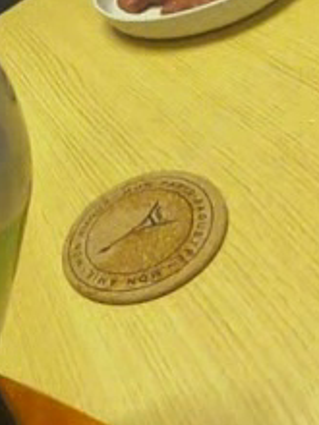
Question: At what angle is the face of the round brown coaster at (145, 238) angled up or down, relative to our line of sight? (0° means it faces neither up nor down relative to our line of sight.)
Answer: up by 39 deg

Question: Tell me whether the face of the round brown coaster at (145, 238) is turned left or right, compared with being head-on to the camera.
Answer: left

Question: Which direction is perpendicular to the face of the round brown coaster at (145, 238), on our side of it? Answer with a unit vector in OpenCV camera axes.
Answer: (-0.38, -0.61, -0.69)

